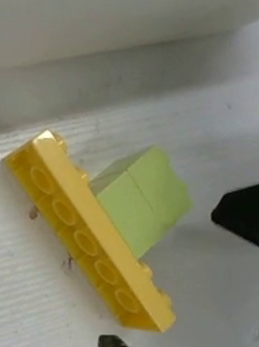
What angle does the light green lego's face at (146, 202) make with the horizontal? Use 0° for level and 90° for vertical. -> 1 degree
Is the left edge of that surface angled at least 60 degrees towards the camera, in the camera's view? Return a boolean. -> False
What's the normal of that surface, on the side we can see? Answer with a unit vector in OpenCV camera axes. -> (0.56, -0.17, -0.81)
